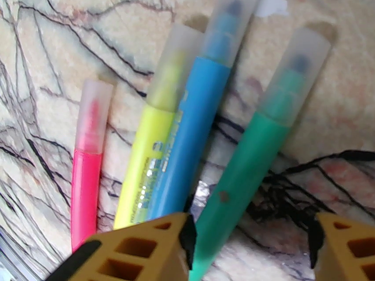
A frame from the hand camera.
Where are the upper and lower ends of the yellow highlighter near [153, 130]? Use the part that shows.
[189, 27] and [125, 232]

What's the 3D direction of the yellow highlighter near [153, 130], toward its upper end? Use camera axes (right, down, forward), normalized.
[0.32, -0.91, -0.27]

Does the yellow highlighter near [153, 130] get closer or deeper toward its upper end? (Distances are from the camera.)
closer

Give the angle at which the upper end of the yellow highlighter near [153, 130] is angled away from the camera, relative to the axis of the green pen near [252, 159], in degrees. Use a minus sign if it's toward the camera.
-2

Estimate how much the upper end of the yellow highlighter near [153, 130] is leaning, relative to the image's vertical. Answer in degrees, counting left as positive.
-17

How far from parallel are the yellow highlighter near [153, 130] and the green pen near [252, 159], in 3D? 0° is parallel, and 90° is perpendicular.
8°

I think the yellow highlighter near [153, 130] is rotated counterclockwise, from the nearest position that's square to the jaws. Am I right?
no

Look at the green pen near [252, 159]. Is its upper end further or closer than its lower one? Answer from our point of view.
closer

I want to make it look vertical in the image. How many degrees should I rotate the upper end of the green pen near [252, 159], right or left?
turn it left by 28°

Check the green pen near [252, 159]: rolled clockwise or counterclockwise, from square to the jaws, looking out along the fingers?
clockwise

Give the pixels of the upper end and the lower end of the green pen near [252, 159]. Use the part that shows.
[315, 32] and [184, 277]

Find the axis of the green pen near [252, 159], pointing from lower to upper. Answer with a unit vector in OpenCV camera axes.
[0.44, -0.87, -0.22]

